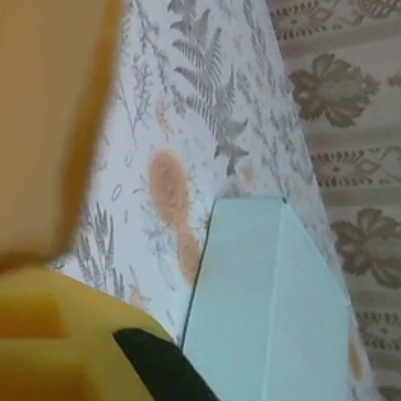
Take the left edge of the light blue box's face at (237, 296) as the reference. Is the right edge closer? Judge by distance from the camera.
Yes.
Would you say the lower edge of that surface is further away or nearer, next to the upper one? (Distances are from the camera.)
Nearer.
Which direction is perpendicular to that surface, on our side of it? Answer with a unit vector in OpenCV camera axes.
(-0.30, -0.67, -0.68)
